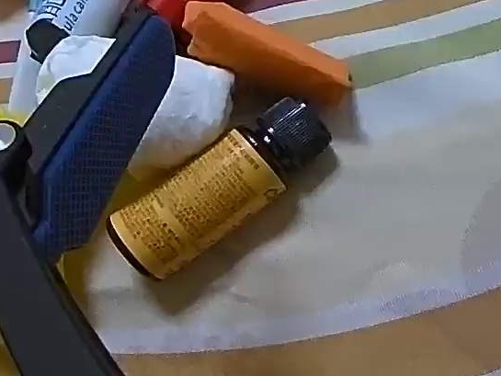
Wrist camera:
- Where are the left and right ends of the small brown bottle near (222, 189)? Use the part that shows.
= (126, 258) and (317, 113)
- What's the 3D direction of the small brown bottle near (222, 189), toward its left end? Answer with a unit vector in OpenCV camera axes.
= x=-0.76, y=0.64, z=-0.06
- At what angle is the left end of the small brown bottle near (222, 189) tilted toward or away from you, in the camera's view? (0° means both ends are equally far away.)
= toward by 1 degree
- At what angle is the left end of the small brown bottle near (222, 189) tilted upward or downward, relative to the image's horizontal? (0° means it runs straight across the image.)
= down by 37 degrees
